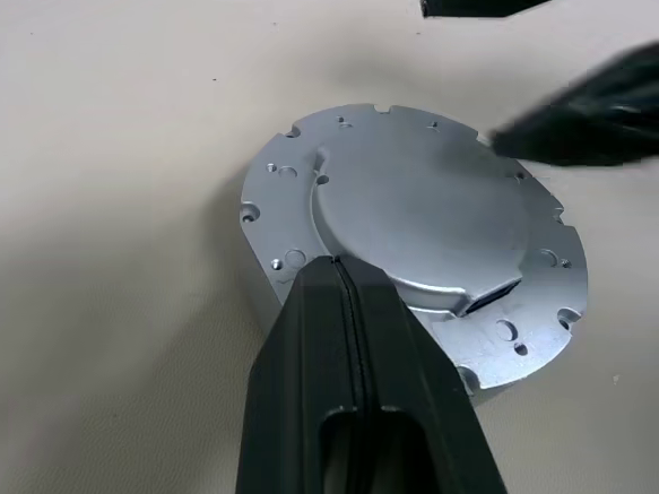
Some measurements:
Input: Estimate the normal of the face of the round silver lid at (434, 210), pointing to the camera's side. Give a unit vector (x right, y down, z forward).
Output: (0.15, -0.58, -0.80)
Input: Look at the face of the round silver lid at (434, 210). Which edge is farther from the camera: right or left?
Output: right
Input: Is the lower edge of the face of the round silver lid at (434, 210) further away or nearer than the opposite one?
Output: nearer
